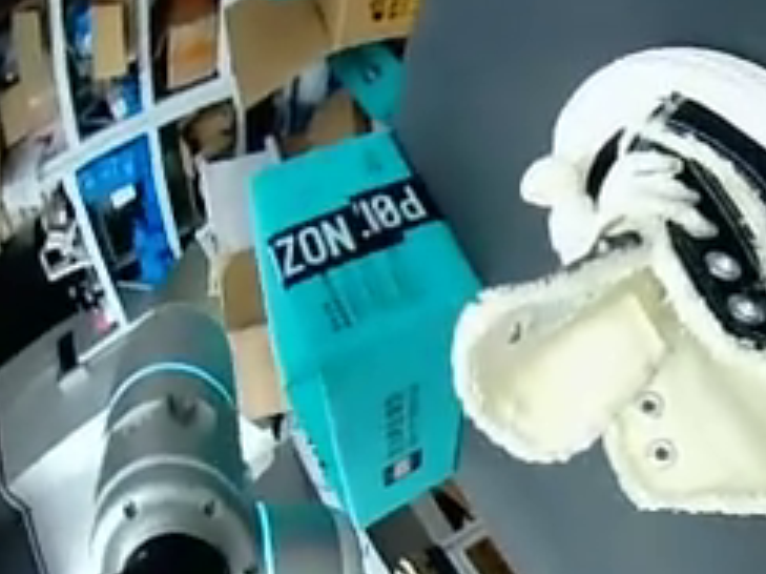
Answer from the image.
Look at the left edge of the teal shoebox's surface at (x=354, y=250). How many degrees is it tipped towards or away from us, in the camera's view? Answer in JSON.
{"direction": "none", "degrees": 0}
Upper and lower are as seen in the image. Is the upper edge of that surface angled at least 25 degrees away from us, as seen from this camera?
yep
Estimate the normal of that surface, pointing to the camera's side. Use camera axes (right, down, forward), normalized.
x=0.02, y=-0.62, z=-0.78
